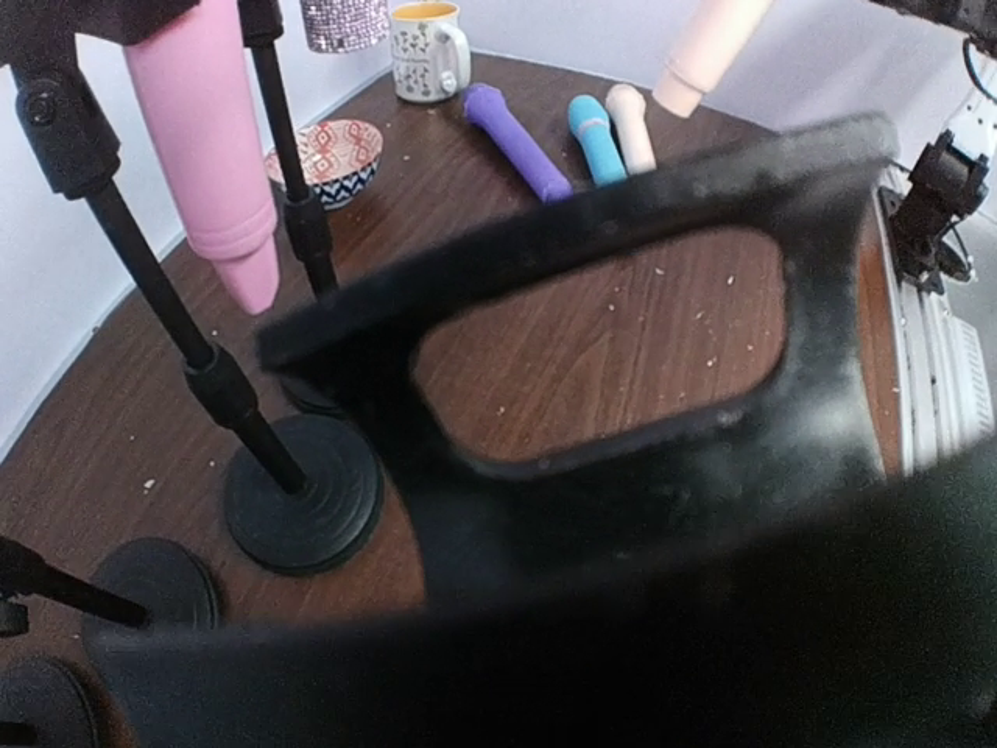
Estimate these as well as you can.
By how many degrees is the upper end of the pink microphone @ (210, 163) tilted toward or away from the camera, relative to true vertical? Toward the camera by 3 deg.
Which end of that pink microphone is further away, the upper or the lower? The lower end.
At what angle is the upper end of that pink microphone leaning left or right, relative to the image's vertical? Left by 16 deg.
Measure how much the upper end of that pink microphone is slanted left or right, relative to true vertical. Right by 4 deg.
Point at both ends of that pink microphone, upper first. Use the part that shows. (174, 8) and (259, 312)
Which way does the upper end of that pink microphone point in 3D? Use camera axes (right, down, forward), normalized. x=0.10, y=-0.56, z=-0.82
